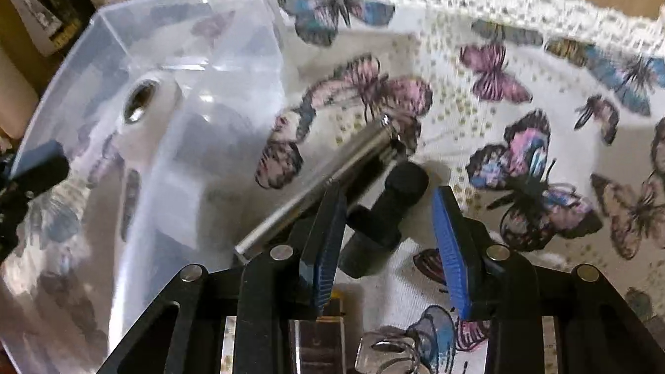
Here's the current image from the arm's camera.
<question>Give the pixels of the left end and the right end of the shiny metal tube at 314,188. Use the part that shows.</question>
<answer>236,254 and 393,121</answer>
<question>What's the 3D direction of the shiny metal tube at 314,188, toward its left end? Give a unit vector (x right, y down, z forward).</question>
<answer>x=-0.75, y=0.65, z=-0.13</answer>
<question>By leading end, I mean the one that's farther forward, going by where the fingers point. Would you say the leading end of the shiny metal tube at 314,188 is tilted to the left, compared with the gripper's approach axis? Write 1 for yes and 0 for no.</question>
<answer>0</answer>
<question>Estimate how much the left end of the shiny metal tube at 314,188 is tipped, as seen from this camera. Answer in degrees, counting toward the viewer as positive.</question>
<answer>6</answer>
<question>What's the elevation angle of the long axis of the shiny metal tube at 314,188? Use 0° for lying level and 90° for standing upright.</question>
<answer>3°.</answer>
